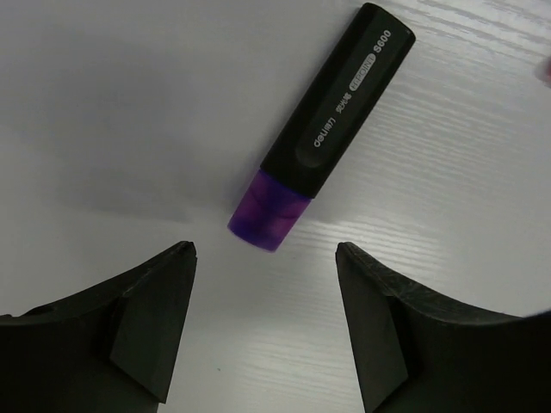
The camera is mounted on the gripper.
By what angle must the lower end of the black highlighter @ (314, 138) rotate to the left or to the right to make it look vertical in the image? turn it right by 34°
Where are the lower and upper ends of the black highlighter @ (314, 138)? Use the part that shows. (245, 241) and (394, 16)
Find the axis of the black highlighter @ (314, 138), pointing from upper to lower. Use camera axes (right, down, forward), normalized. (-0.53, 0.80, 0.28)
